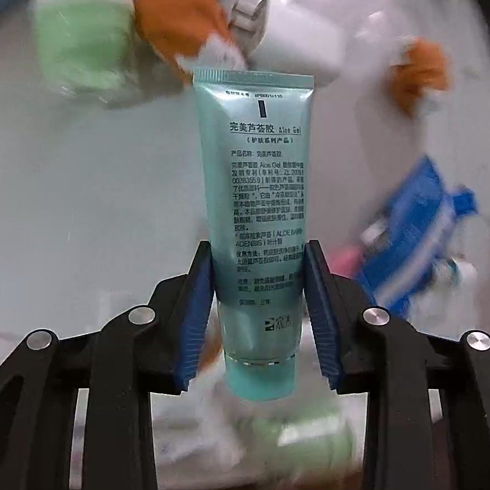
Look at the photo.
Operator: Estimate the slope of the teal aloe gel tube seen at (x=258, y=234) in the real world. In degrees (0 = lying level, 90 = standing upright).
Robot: 21 degrees
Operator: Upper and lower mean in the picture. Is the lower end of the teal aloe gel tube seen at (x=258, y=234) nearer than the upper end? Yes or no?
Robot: no
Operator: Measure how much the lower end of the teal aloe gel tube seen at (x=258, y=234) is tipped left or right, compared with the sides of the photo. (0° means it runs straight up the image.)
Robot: right by 1 degree
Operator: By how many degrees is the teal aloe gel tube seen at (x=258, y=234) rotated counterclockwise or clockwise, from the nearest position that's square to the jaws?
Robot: counterclockwise by 1 degree
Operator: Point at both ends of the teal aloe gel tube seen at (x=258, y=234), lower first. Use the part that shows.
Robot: (x=261, y=399) and (x=255, y=66)
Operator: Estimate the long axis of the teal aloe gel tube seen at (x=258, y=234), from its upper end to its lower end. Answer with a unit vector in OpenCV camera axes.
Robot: [0.03, 0.92, 0.39]
